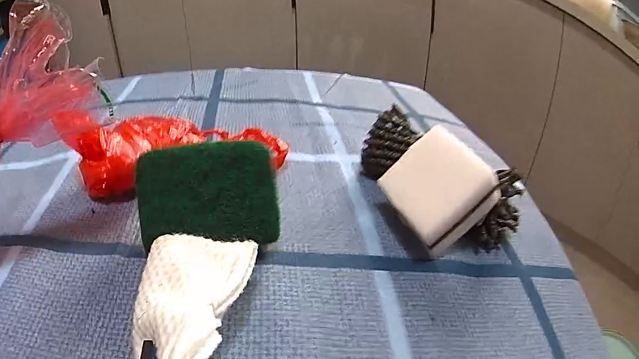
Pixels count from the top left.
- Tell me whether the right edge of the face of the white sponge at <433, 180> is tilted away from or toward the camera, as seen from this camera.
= toward
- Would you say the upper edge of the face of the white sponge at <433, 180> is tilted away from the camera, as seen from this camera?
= yes
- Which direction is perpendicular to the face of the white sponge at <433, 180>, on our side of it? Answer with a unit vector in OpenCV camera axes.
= (-0.51, -0.51, -0.69)
